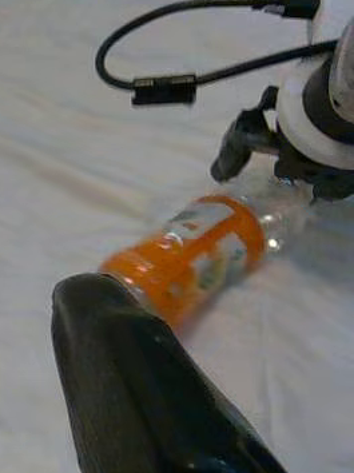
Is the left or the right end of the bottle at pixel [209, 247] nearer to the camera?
Left
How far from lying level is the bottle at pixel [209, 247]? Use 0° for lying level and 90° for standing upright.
13 deg
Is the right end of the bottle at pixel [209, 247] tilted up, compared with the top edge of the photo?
Yep
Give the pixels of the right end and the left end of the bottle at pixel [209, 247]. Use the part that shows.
[304, 180] and [125, 306]
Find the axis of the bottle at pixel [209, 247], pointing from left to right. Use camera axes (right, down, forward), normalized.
x=0.66, y=-0.49, z=0.57
